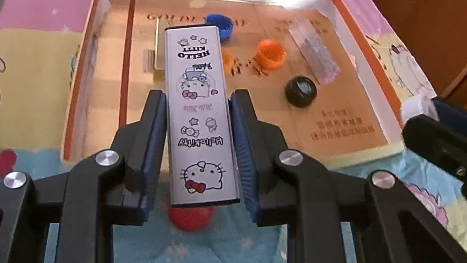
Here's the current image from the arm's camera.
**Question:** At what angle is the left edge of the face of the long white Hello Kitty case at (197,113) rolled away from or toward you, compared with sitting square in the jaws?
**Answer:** 3 degrees away

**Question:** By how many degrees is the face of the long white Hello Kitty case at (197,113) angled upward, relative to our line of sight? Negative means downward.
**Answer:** 20

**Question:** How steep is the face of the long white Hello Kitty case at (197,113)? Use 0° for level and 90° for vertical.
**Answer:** 17 degrees

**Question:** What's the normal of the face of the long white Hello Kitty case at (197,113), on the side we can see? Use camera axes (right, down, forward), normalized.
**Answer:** x=0.06, y=-0.28, z=-0.96

